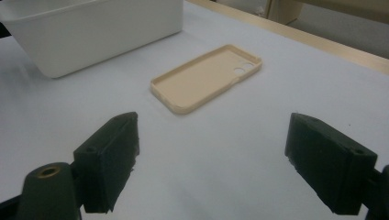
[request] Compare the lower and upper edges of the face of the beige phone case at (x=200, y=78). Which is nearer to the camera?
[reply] lower
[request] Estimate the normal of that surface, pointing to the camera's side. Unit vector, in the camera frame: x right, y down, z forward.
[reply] [-0.01, -0.68, -0.73]
